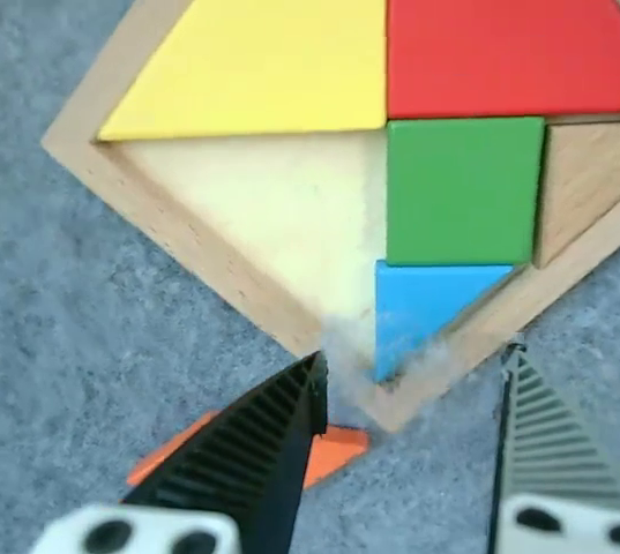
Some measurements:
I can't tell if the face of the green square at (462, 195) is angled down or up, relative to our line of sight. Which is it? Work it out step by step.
Normal (right, down, forward): x=-0.16, y=0.37, z=-0.91
Result: down
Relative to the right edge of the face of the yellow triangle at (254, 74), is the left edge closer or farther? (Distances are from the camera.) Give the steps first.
Normal (right, down, forward): x=-0.19, y=0.37, z=-0.91
Result: farther
